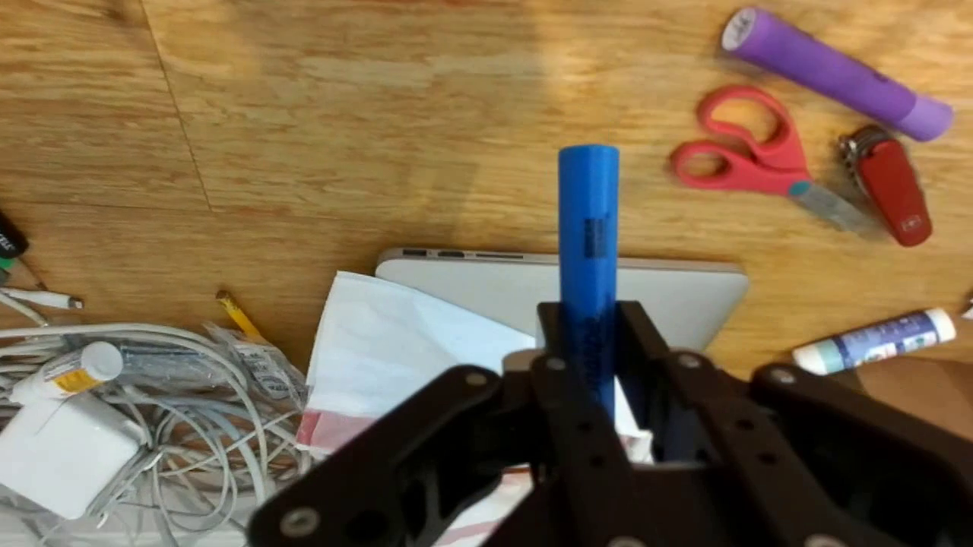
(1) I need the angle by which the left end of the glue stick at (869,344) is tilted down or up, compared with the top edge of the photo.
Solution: 15° down.
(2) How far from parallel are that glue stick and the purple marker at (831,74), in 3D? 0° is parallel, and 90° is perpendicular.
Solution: 52°.
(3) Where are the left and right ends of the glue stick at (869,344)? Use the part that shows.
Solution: (794,364) and (954,322)
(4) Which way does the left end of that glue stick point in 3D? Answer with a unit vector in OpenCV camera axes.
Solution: [-0.88, 0.33, 0.33]
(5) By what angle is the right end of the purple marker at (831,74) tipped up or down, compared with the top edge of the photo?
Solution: 27° down.
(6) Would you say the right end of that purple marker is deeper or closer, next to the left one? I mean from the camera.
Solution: Deeper.
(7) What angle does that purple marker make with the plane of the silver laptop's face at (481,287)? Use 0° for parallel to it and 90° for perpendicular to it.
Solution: 1°.
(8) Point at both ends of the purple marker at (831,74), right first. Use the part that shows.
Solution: (946,131) and (728,22)
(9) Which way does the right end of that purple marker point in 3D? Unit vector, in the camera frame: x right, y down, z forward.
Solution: [0.91, 0.23, 0.34]
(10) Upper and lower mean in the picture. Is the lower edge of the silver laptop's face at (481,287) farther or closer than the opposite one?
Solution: Farther.
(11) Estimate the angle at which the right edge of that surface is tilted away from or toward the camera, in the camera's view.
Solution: 6° away.
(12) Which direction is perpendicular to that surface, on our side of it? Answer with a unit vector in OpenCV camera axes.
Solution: [0.09, 0.67, -0.74]
